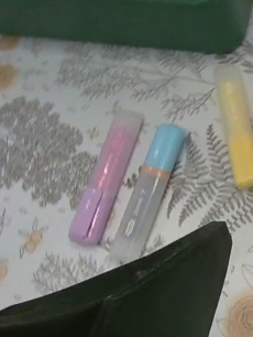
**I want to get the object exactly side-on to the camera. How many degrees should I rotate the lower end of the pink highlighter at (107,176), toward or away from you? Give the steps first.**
Ends: lower (80,243); upper (133,111)
Axis, upper to lower (right, down, forward): x=-0.32, y=0.91, z=-0.25
Result: Turn it 13 deg away from me

